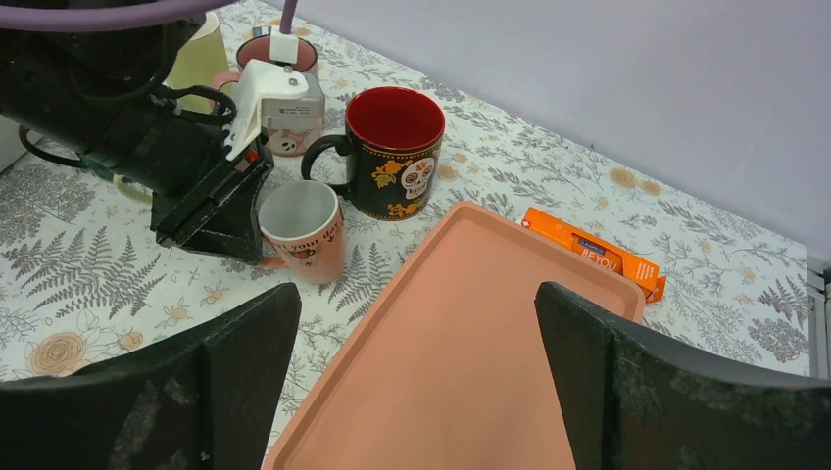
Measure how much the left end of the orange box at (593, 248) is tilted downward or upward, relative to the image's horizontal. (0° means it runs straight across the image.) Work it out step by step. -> Ends: left (525, 214); right (669, 286)
Result: 26° upward
